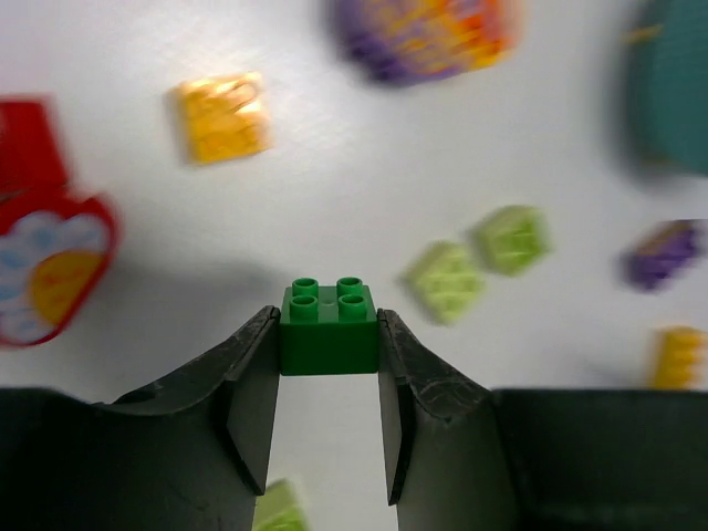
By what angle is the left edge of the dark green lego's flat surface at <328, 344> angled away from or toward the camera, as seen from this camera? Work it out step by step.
Normal (right, down, forward): x=0.09, y=0.27, z=-0.96
Result: toward the camera by 2 degrees
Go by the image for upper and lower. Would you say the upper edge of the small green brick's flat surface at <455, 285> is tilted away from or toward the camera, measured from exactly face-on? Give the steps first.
Normal (right, down, forward): x=0.36, y=0.27, z=-0.89
Result: toward the camera
